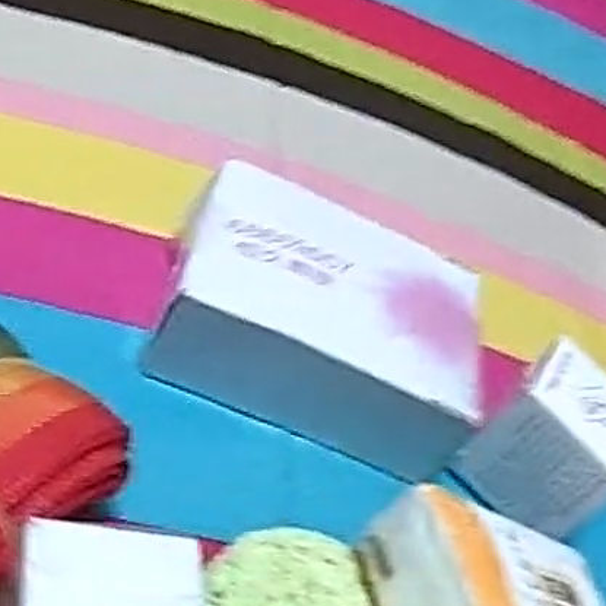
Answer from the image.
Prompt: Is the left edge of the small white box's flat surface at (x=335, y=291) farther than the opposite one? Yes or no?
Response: no

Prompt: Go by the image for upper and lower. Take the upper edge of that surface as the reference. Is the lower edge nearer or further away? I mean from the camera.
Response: nearer

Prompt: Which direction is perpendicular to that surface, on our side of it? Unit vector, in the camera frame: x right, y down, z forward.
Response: x=0.42, y=-0.64, z=-0.64

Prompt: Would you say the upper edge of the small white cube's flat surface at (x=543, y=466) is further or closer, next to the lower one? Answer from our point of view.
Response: closer

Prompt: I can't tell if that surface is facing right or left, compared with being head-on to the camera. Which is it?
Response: left

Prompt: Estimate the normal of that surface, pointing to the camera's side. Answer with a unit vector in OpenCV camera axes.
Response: x=-0.43, y=0.39, z=-0.82

